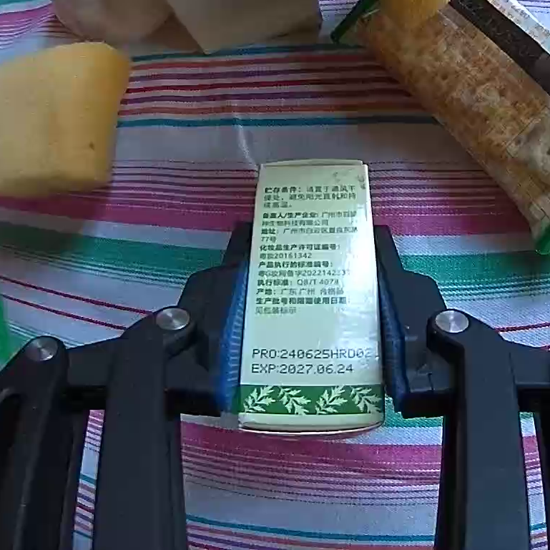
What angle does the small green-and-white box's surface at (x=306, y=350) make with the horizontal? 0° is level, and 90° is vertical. 25°
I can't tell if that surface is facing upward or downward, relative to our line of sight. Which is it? upward
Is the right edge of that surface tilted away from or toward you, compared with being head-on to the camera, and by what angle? 1° toward me
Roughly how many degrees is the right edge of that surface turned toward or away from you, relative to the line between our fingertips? 1° toward me
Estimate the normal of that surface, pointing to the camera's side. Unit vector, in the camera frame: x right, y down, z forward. (-0.08, -0.42, -0.90)
